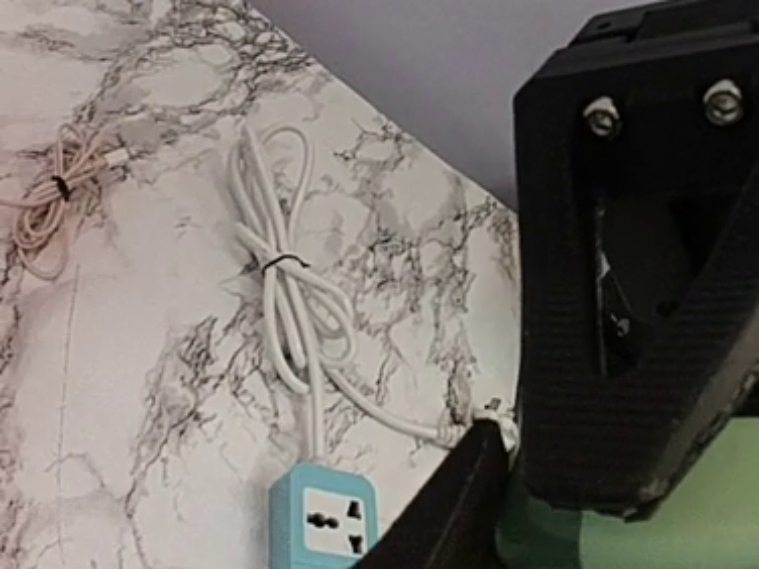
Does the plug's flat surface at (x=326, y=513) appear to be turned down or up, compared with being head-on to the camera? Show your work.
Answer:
Normal (right, down, forward): x=0.48, y=-0.53, z=-0.70
Result: Up.
